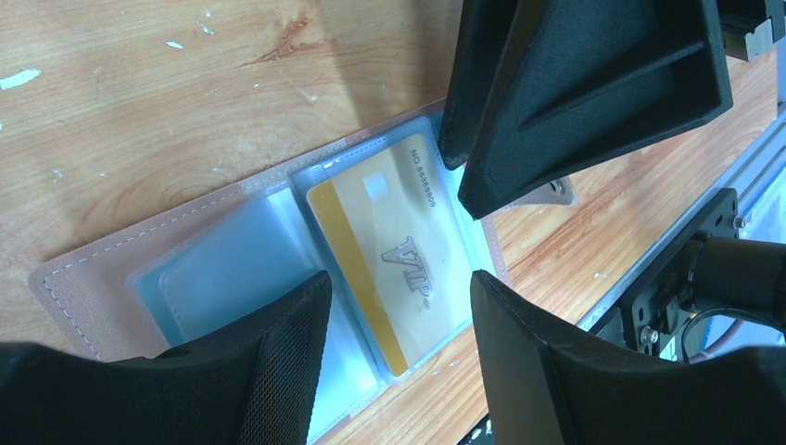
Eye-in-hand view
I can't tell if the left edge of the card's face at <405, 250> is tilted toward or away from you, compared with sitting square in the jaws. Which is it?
toward
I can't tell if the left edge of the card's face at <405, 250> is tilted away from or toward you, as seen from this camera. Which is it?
toward
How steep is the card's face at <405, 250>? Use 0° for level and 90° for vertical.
3 degrees
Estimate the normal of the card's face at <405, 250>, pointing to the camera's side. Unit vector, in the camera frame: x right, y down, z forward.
[0.53, 0.06, -0.84]
